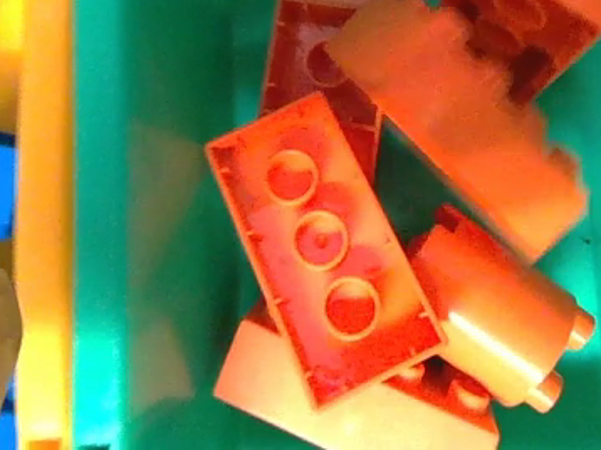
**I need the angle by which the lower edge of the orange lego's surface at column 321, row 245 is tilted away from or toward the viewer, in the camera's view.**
toward the viewer by 1°

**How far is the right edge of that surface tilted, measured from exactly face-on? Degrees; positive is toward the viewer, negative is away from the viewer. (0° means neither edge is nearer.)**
4

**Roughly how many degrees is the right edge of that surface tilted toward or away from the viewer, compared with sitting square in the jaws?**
toward the viewer by 4°

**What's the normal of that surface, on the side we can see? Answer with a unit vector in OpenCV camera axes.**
[-0.10, -0.05, -0.99]

